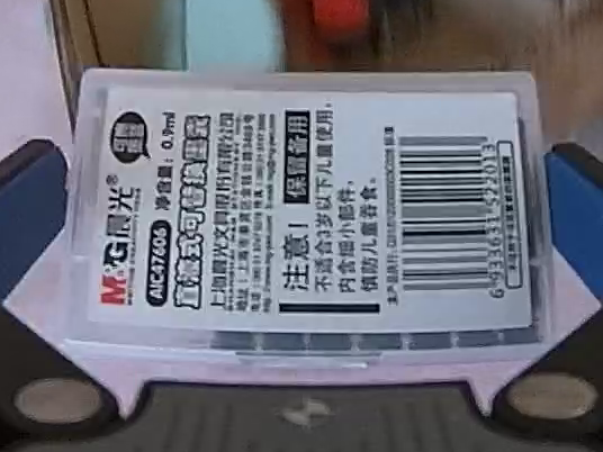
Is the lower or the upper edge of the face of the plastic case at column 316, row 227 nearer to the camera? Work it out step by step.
Normal (right, down, forward): x=0.00, y=-0.21, z=-0.98
Result: The lower edge
